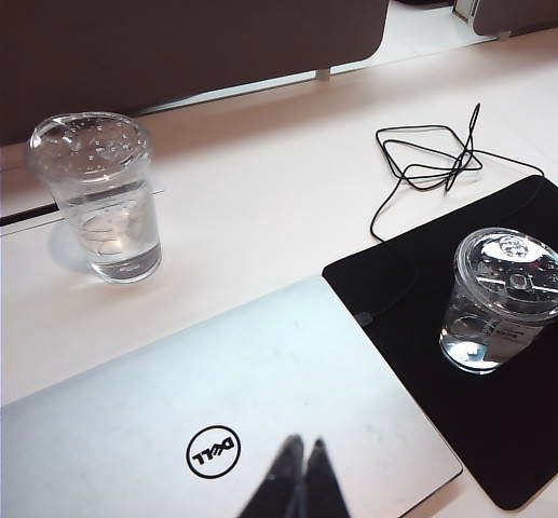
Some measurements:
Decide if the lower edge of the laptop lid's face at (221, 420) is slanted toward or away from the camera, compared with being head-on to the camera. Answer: toward the camera
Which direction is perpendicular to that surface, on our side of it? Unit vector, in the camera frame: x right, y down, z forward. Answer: (0.00, -0.64, -0.77)
